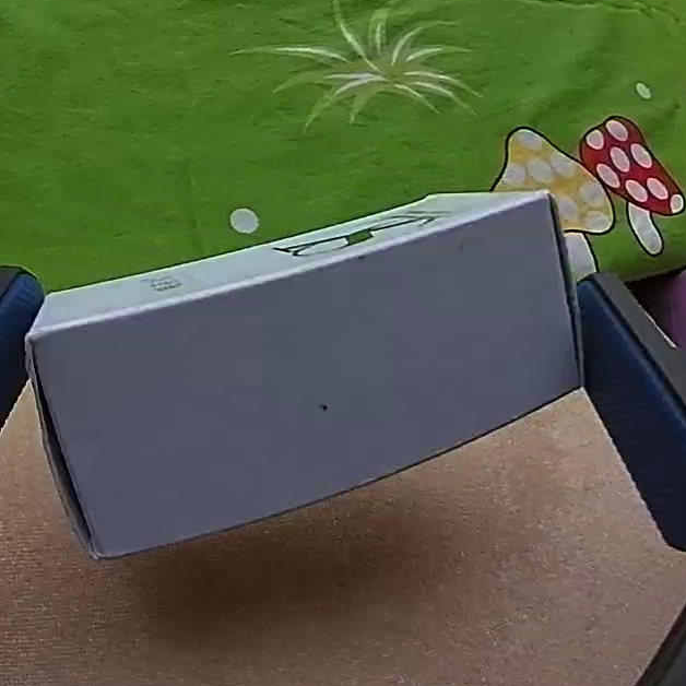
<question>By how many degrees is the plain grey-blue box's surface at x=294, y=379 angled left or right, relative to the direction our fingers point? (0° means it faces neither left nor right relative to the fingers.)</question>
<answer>right by 15°</answer>
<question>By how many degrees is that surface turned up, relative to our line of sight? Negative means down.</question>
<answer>-11</answer>
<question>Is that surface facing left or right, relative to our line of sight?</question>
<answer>right</answer>
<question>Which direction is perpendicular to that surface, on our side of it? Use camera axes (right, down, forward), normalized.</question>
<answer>x=0.30, y=0.12, z=-0.95</answer>
